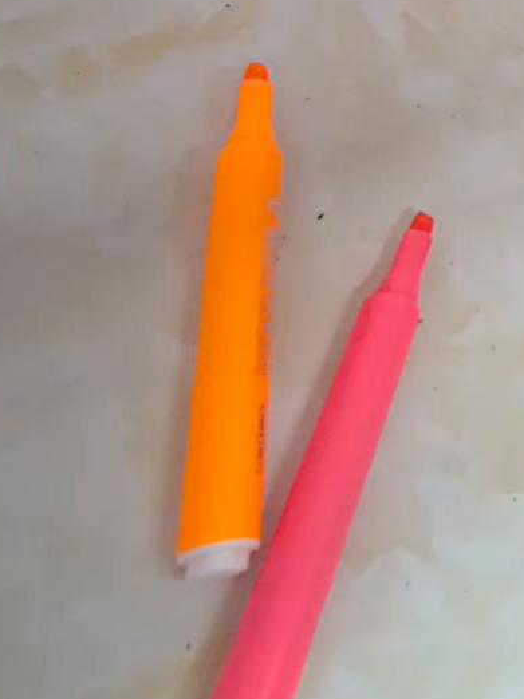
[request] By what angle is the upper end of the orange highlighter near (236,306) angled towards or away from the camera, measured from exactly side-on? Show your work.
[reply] Ends: upper (256,63); lower (215,578)
Axis, lower to upper (right, down, forward): [-0.02, -0.96, 0.30]
Result: Away by 20°
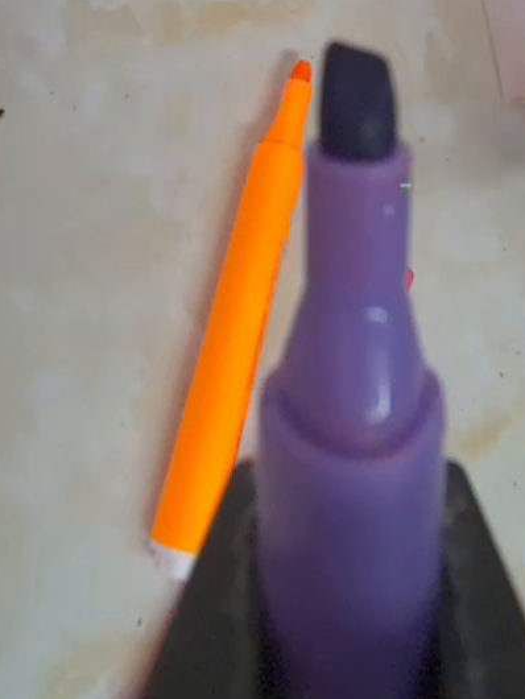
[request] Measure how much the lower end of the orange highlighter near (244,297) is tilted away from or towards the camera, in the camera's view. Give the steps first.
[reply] Ends: lower (171,574); upper (305,63)
Axis, upper to lower (right, down, forward): [-0.25, 0.96, -0.10]
Result: Towards by 9°
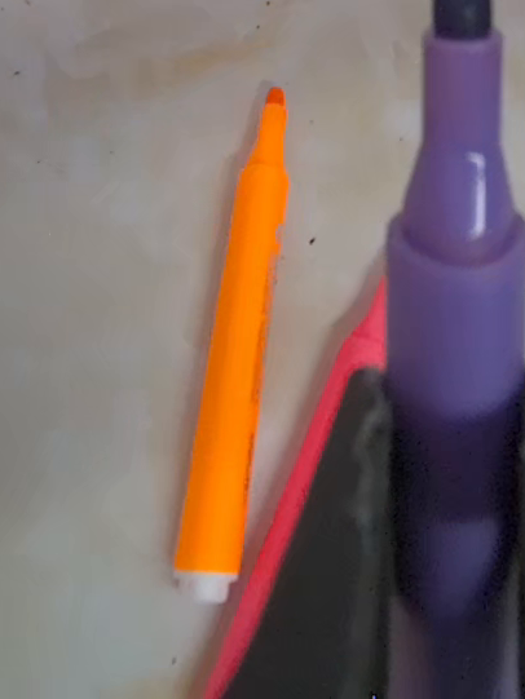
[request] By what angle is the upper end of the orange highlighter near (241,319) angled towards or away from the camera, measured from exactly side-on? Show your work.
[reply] Ends: upper (275,87); lower (200,602)
Axis, lower to upper (right, down, forward): [0.10, -0.98, 0.18]
Result: Away by 12°
